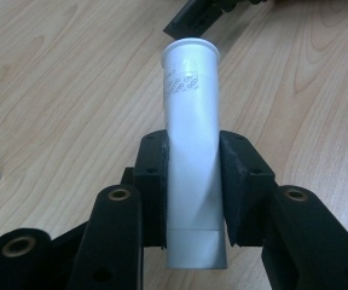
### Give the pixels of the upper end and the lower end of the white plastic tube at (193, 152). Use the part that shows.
(194, 38) and (192, 268)

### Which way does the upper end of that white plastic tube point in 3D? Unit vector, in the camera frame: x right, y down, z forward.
[0.03, -0.96, 0.27]

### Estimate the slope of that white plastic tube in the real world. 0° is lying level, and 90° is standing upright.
14 degrees

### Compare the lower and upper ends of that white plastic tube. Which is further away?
upper

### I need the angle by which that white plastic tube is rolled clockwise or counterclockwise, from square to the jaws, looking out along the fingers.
CW by 2 degrees

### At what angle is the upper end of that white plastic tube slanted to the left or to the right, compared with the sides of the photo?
0 degrees

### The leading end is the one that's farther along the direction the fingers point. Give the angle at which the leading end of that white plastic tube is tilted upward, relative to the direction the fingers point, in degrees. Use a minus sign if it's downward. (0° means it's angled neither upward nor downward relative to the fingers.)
56

